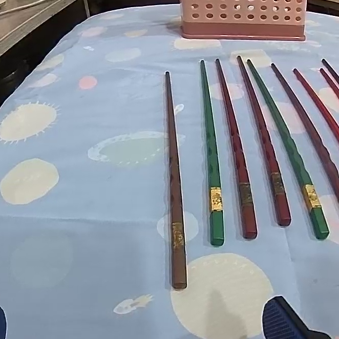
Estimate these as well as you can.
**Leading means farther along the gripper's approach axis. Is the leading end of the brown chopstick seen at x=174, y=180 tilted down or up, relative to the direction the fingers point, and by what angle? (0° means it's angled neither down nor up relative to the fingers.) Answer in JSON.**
{"direction": "up", "degrees": 35}

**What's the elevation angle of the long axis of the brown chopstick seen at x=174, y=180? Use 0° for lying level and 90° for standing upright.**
0°

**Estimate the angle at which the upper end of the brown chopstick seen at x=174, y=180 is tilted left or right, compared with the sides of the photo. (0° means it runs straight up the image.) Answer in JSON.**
{"direction": "left", "degrees": 3}

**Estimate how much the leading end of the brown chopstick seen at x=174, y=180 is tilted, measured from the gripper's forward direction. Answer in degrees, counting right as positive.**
4

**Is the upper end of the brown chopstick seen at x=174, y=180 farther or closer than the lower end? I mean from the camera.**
farther

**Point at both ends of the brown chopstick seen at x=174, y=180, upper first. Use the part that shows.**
x=166, y=72 and x=179, y=289

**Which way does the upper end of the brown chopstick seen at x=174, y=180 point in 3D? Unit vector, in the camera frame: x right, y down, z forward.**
x=-0.03, y=-0.68, z=0.73

